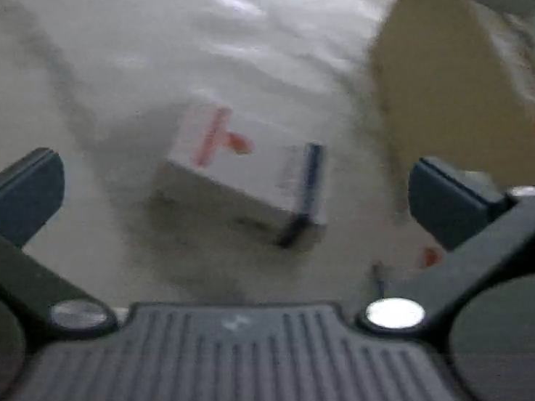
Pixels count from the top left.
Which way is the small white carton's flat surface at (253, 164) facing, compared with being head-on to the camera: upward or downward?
up
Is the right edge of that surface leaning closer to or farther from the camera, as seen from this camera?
farther
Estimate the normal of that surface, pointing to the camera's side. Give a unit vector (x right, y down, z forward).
[0.37, -0.59, -0.72]
